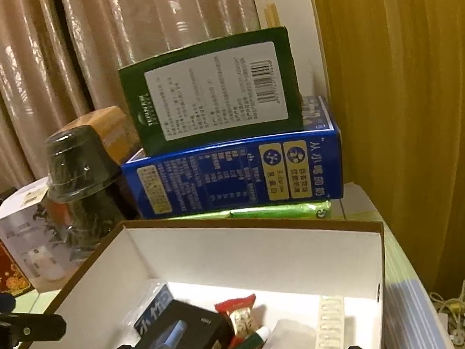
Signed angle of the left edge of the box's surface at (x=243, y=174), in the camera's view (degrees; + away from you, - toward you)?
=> 9
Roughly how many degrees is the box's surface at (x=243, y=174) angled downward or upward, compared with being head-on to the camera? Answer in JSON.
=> {"direction": "down", "degrees": 26}
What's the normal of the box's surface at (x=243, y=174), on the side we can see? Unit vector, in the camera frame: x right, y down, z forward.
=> x=-0.17, y=0.44, z=-0.88
